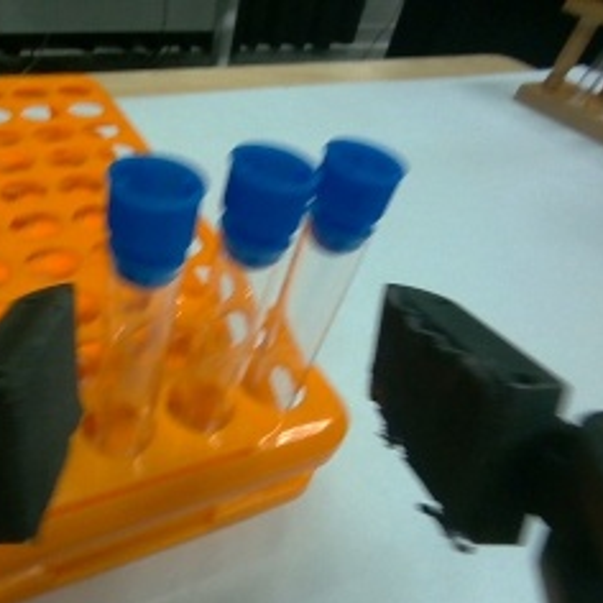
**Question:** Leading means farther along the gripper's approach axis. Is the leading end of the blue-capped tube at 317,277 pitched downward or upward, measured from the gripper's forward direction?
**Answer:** Down

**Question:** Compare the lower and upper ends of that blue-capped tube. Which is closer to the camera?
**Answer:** Upper

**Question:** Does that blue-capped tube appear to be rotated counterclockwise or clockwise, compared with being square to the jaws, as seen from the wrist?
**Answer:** CW

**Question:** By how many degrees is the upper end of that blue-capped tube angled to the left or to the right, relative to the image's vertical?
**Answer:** Right by 23 degrees

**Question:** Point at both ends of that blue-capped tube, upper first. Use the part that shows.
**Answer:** 373,144 and 264,401

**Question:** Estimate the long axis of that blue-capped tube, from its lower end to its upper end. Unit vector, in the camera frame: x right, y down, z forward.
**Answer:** x=0.29, y=-0.71, z=-0.64

